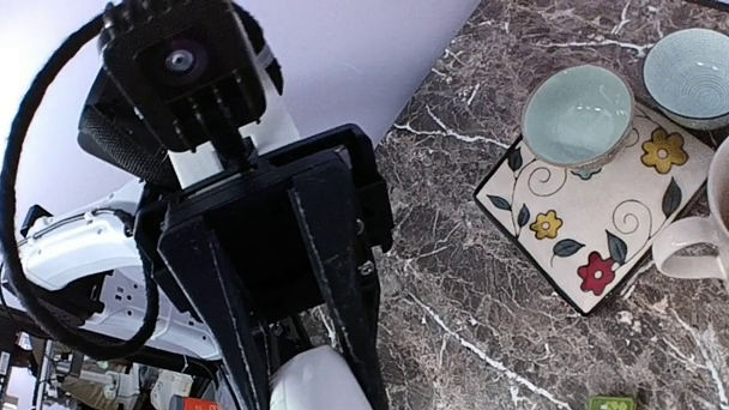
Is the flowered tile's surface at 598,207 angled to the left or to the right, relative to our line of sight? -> left
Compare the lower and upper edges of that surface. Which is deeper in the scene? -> the upper edge
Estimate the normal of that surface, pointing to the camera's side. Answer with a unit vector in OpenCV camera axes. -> x=-0.71, y=-0.41, z=-0.57
